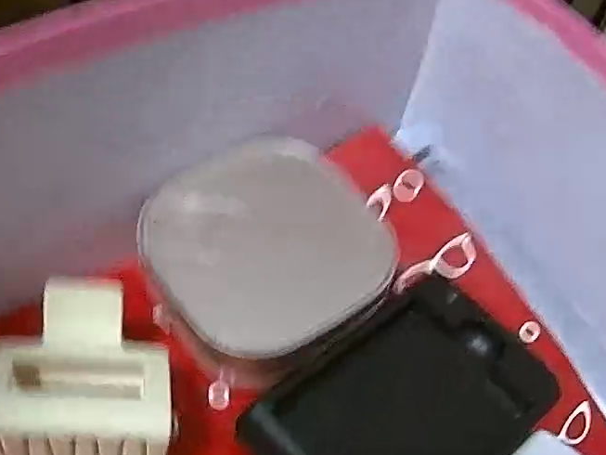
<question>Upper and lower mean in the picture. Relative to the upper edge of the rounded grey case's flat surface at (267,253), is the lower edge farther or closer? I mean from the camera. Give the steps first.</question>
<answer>Normal (right, down, forward): (0.10, -0.59, -0.80)
Result: Closer</answer>
